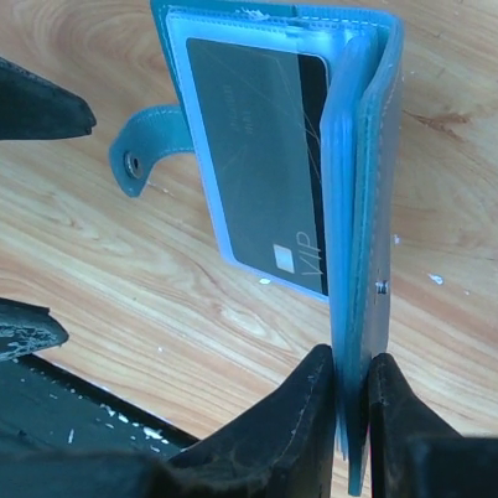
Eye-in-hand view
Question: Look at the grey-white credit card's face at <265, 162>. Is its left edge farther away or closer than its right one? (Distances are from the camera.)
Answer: Farther away

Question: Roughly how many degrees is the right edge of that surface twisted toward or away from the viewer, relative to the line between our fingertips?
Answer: 29 degrees toward the viewer

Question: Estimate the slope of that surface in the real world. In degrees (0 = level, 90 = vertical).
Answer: 32 degrees

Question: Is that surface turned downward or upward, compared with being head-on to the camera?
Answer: Downward

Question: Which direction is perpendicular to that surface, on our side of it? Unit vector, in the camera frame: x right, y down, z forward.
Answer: (-0.64, 0.49, -0.59)

